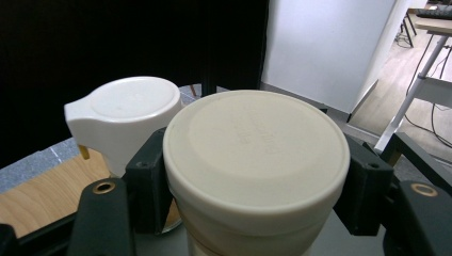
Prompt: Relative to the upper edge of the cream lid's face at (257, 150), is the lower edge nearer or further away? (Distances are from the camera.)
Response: Nearer

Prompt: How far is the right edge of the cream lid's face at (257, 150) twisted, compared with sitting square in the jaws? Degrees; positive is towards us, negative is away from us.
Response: 0

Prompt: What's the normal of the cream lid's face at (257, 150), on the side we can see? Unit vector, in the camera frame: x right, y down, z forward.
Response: [0.01, -0.76, -0.65]

